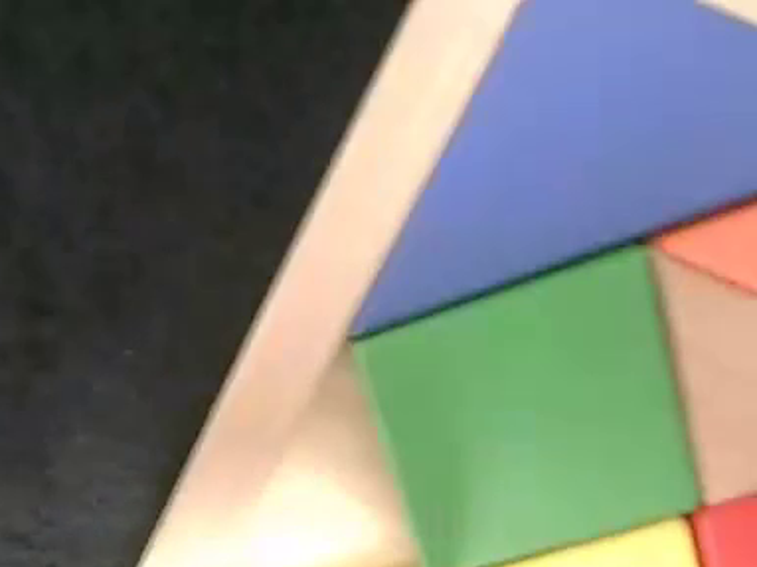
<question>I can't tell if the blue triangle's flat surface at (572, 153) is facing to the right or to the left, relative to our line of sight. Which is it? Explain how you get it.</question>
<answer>Normal (right, down, forward): x=0.14, y=0.12, z=-0.98
Result: right</answer>
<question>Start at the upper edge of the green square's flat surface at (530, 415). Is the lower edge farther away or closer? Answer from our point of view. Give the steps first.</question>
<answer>Normal (right, down, forward): x=0.13, y=0.11, z=-0.98
Result: farther away</answer>
